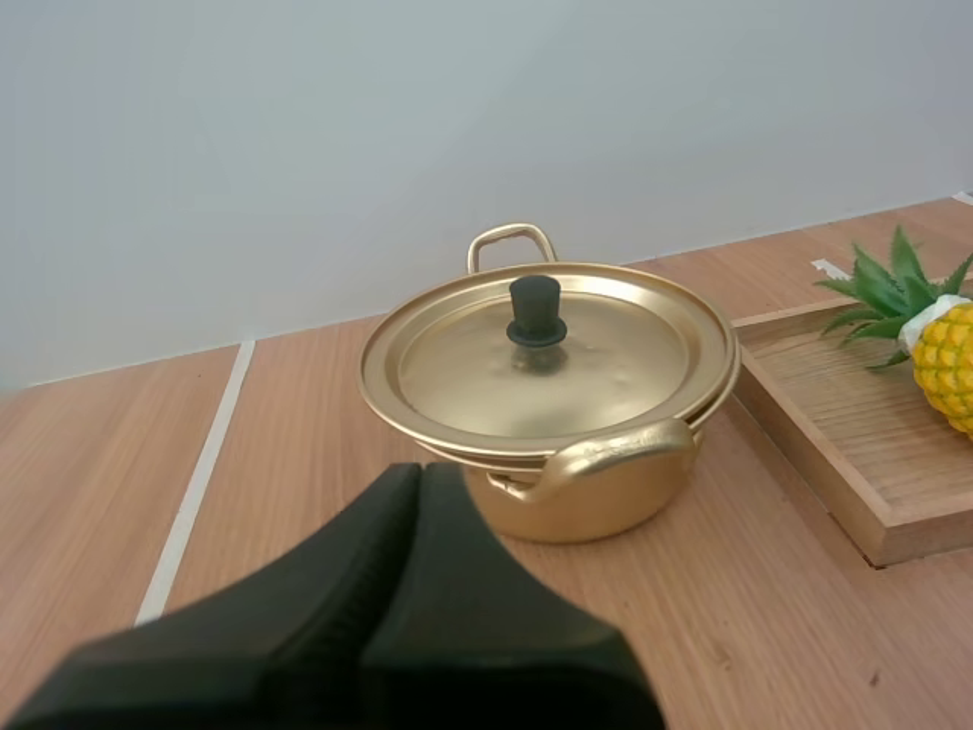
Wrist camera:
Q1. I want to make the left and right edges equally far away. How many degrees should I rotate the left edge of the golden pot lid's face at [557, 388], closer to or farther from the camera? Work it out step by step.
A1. Normal (right, down, forward): x=-0.16, y=-0.83, z=-0.54
Result: turn it closer to the camera by 9 degrees

